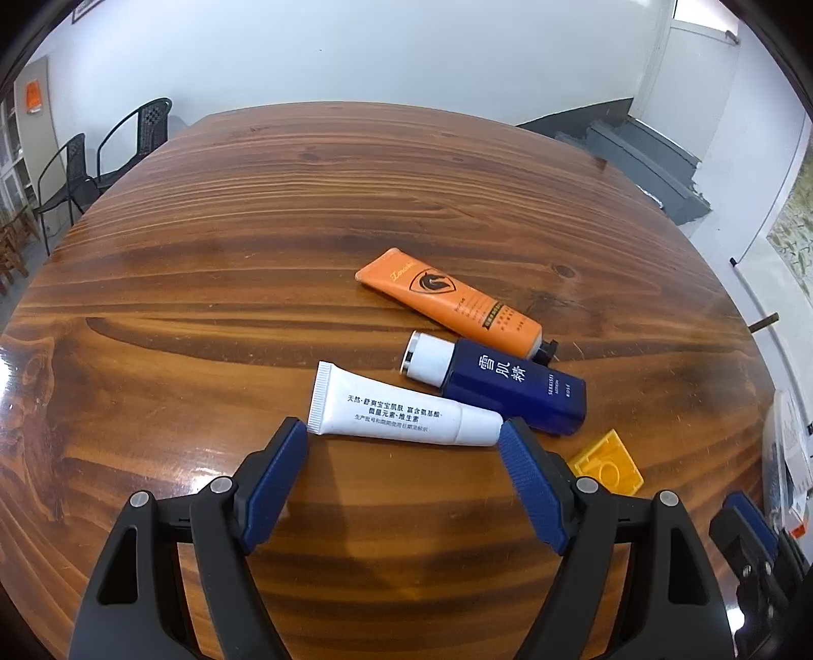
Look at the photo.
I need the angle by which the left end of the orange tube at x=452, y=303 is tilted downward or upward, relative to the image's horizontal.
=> 28 deg upward
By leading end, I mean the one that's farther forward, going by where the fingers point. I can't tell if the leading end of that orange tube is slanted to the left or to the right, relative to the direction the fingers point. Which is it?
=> To the left
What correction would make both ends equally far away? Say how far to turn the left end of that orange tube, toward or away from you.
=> Turn it 18 deg toward me
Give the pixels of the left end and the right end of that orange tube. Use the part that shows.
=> x=363, y=257 and x=540, y=352
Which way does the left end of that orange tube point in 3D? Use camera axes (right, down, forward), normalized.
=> x=-0.80, y=-0.48, z=0.37
